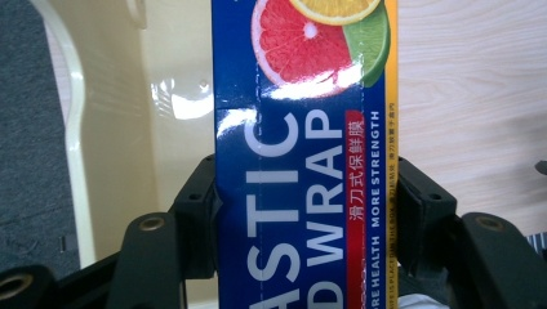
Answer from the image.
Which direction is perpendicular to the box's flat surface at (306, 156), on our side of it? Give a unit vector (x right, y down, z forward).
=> [0.03, 0.01, -1.00]
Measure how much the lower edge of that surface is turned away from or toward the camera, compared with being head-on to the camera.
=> 1 degree away from the camera
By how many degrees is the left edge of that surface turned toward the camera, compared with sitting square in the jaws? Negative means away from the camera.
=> 2
